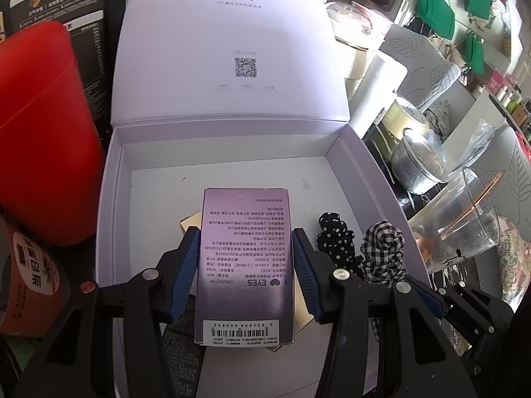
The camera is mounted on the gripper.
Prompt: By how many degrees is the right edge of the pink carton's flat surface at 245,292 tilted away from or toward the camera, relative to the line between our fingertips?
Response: 1 degree away from the camera

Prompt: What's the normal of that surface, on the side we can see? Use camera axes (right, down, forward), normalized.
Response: (0.13, -0.44, -0.89)

